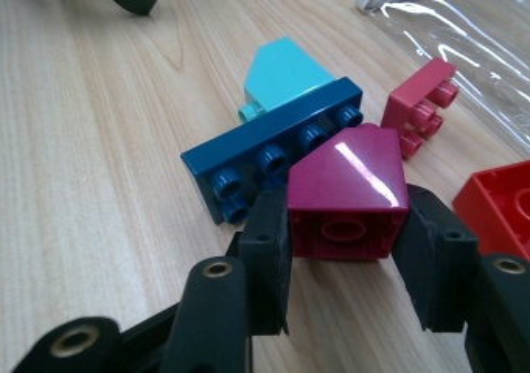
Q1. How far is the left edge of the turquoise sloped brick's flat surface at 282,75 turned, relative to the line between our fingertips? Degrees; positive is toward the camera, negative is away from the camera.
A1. 2

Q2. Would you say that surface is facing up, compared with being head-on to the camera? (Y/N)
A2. Y

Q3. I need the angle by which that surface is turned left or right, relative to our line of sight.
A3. 2° left.

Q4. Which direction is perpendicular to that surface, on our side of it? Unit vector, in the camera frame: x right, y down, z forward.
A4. x=-0.08, y=-0.55, z=-0.83

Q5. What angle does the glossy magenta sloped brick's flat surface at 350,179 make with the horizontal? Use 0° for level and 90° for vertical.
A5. 3°.

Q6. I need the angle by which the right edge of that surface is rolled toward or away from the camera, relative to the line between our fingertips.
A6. 0°.

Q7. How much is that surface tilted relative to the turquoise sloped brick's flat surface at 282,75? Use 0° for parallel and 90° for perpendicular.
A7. 3°.

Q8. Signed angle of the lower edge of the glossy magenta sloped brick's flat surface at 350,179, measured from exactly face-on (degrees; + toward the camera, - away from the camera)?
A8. 33

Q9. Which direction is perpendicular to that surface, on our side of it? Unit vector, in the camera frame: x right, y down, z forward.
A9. x=-0.12, y=-0.52, z=-0.84

